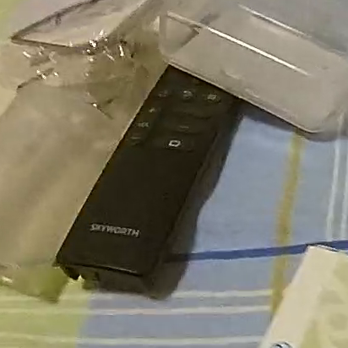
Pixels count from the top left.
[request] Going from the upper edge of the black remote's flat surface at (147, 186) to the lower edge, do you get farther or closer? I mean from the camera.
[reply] Closer
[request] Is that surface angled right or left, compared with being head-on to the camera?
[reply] Left
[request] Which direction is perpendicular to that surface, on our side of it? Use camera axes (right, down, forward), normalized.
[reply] [-0.20, -0.67, -0.72]
